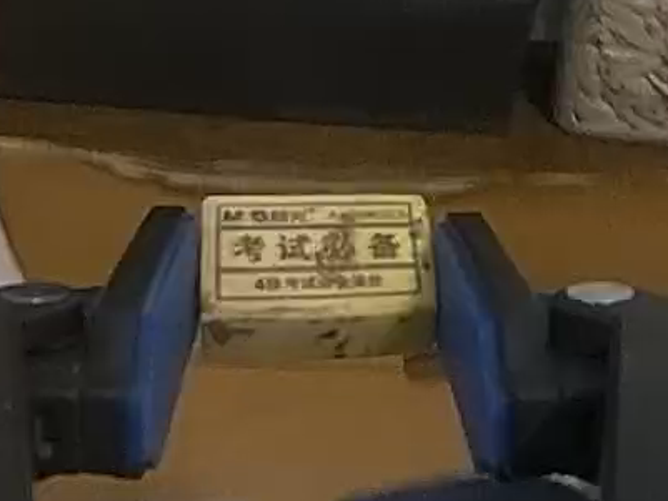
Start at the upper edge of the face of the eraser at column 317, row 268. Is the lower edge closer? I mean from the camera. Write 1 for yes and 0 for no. 1
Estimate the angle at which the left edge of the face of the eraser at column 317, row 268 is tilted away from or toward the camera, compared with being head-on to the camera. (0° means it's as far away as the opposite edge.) 1° toward
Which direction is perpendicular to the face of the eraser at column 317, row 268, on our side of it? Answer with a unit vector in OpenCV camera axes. x=0.02, y=-0.60, z=-0.80
